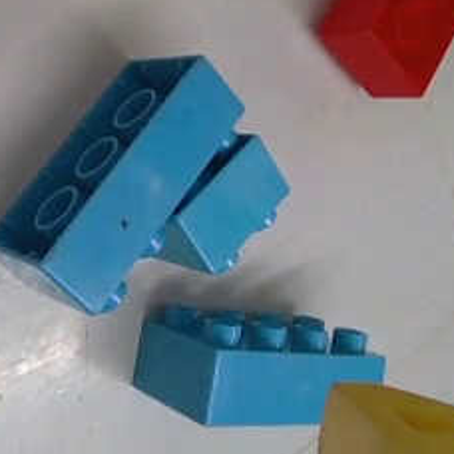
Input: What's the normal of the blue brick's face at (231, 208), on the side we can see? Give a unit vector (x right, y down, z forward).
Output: (0.65, 0.14, -0.75)
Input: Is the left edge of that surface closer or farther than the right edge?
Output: closer
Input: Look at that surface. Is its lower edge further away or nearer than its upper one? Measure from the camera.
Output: further away
